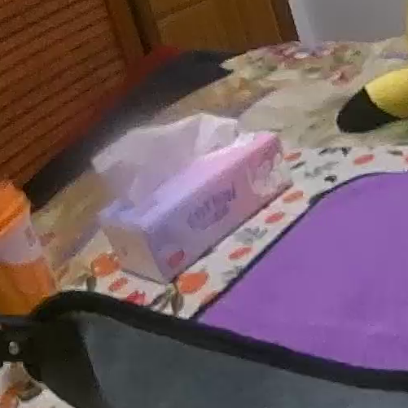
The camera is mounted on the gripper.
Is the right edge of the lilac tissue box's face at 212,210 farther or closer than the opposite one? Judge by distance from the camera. Farther.
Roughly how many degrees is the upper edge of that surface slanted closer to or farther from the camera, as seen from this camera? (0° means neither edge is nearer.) Closer to the camera by 8°.
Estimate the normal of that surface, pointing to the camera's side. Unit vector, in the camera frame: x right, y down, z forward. (0.56, 0.11, -0.82)
